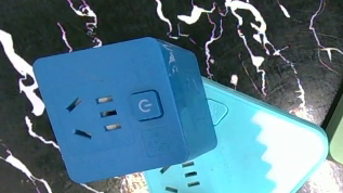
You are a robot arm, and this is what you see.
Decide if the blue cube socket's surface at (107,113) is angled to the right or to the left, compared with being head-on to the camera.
Left.
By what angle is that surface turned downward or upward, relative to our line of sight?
Down by 3 degrees.
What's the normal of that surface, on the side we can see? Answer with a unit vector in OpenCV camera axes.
x=-0.31, y=0.01, z=-0.95
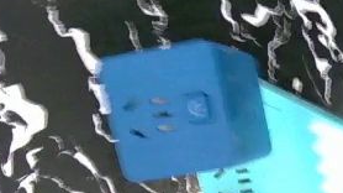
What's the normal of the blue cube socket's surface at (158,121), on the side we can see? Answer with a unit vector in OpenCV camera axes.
x=-0.46, y=0.01, z=-0.89
